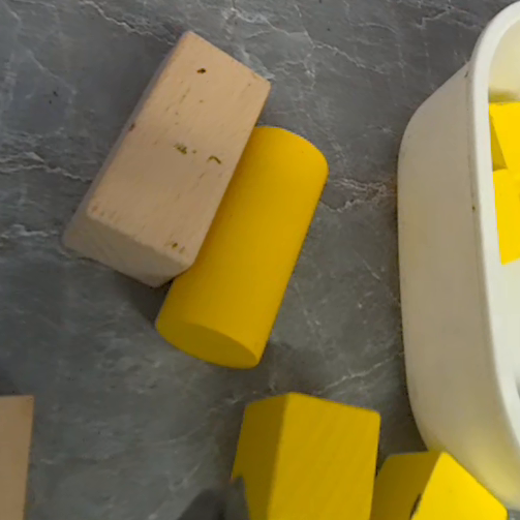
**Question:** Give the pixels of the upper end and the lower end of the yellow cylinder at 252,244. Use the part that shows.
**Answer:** 299,136 and 201,359

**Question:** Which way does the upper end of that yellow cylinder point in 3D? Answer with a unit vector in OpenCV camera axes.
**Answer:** x=0.38, y=-0.86, z=0.35

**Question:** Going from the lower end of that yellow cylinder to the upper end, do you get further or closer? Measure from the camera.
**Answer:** Further

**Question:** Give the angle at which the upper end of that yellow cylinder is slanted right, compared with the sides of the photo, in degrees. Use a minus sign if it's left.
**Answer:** 24

